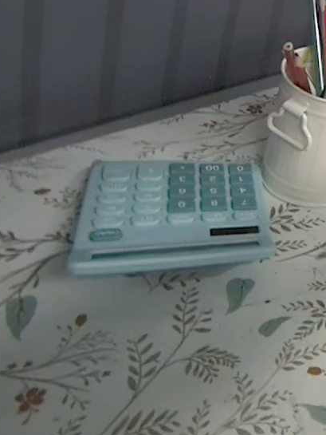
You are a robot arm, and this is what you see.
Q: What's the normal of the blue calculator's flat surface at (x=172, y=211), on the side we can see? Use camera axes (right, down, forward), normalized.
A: x=0.06, y=-0.80, z=-0.59
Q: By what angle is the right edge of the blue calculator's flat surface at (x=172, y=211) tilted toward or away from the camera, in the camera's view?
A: Away by 7 degrees
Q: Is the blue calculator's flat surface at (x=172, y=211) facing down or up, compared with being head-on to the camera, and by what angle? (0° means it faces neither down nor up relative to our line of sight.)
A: Up by 54 degrees
